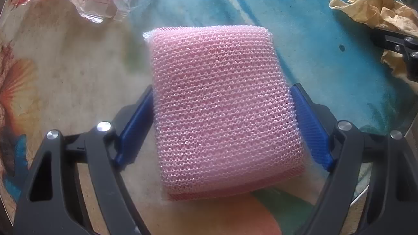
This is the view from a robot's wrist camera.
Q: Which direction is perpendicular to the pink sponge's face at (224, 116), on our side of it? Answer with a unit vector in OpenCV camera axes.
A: [0.04, -0.18, -0.98]
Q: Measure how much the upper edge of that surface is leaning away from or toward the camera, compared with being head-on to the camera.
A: away by 11 deg
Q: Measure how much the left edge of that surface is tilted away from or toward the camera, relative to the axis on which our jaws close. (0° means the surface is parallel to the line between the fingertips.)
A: toward by 6 deg
